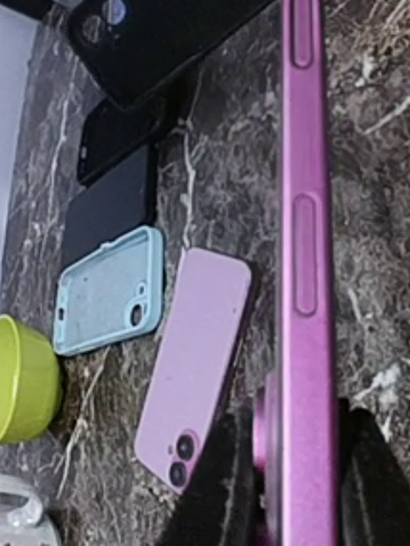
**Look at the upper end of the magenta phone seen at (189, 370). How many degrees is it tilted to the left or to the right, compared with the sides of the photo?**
Right by 15 degrees

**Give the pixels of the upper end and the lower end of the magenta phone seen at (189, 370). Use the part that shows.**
(220, 255) and (158, 486)

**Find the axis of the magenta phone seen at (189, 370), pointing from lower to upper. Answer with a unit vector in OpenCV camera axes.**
(0.27, -0.96, -0.03)

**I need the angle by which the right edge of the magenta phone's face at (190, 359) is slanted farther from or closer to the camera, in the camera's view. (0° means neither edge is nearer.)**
Closer by 55 degrees

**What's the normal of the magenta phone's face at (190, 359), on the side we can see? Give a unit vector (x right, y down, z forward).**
(-0.80, -0.20, -0.57)

